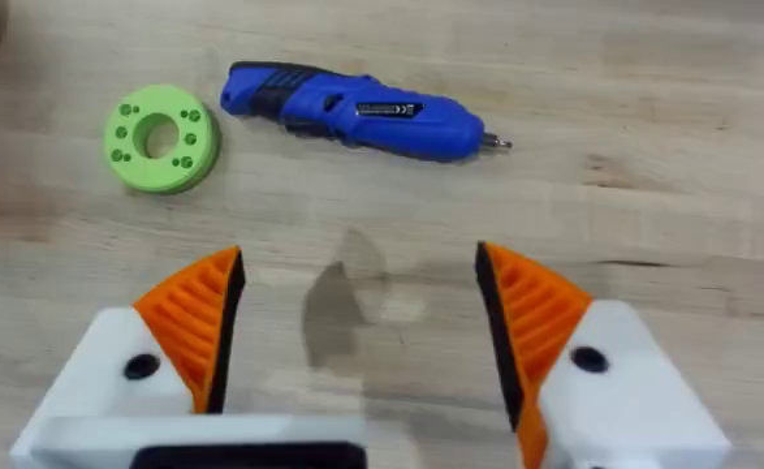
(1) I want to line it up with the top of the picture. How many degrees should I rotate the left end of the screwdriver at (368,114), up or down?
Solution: Turn it 13 degrees down
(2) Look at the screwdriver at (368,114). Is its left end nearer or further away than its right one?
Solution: Further away
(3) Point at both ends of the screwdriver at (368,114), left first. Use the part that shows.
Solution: (223,80) and (511,148)
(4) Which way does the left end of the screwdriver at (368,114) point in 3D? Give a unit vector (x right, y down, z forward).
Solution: x=-0.96, y=-0.26, z=0.07
